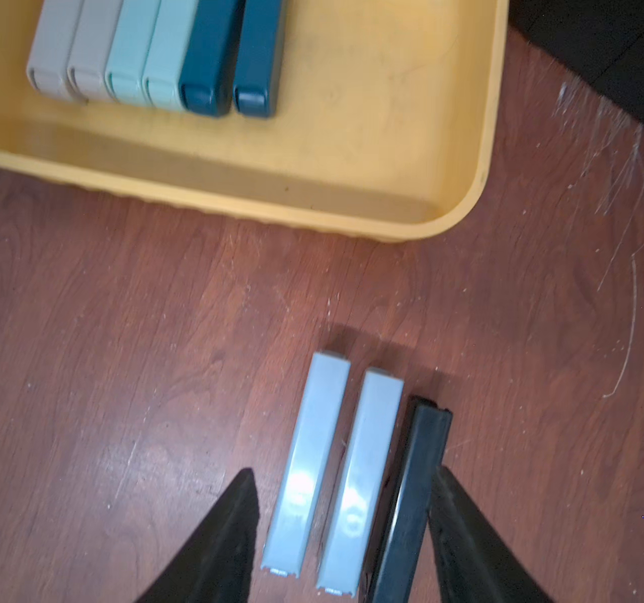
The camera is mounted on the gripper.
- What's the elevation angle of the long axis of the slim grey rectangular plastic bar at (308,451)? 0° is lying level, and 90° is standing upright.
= 1°
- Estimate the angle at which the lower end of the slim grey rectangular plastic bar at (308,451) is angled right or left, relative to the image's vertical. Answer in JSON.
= {"direction": "left", "degrees": 12}
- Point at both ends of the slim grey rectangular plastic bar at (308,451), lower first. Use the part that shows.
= (281,575) and (330,353)
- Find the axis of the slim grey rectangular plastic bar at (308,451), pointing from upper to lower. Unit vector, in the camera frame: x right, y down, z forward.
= (-0.23, 0.97, -0.08)
